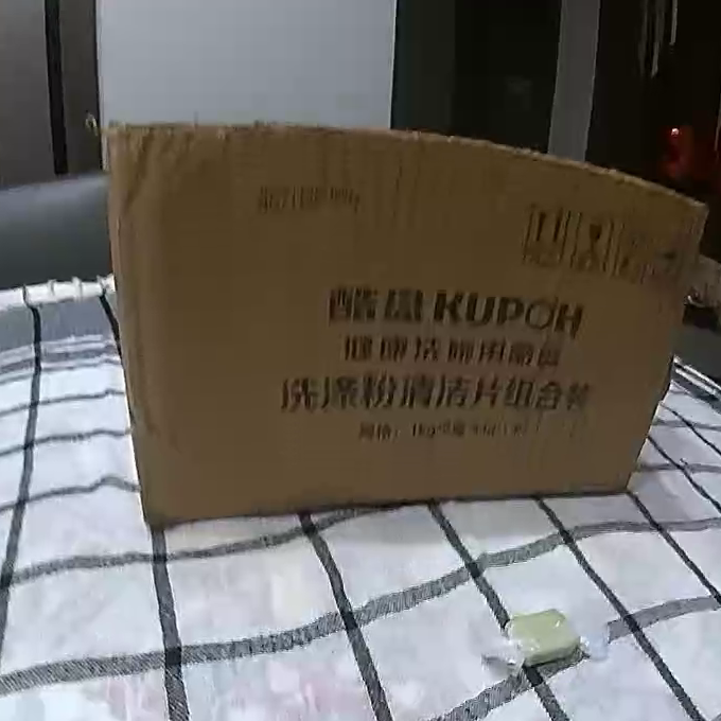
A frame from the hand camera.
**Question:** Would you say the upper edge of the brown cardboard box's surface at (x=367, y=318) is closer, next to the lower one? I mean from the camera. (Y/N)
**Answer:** Y

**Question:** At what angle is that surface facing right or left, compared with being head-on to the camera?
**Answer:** Right by 20 deg.

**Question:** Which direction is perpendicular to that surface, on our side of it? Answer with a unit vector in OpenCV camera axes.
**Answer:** [0.31, 0.39, -0.87]

